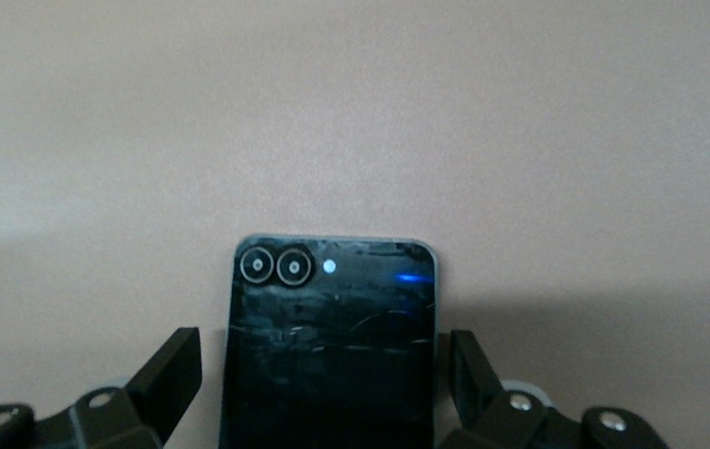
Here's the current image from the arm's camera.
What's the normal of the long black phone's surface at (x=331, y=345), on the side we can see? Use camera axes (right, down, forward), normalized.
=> [-0.13, -0.06, -0.99]
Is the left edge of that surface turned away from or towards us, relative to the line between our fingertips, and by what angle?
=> Away by 8 degrees
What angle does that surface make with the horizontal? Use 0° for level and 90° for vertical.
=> 2 degrees
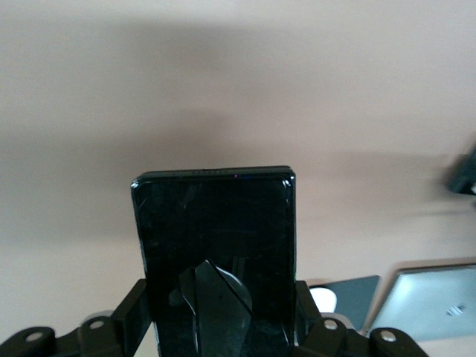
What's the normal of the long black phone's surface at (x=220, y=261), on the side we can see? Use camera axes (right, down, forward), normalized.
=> [-0.07, 0.22, -0.97]
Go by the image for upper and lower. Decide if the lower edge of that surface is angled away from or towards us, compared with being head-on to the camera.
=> Away
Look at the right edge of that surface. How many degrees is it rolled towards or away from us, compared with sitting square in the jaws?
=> Towards by 4 degrees
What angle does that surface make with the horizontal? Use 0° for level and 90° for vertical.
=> 23 degrees
